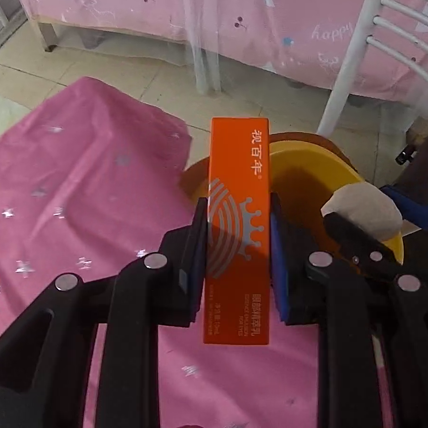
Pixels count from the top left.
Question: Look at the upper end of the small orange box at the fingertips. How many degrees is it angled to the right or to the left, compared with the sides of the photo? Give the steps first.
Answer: Ends: upper column 238, row 117; lower column 239, row 344
Result: 0 degrees

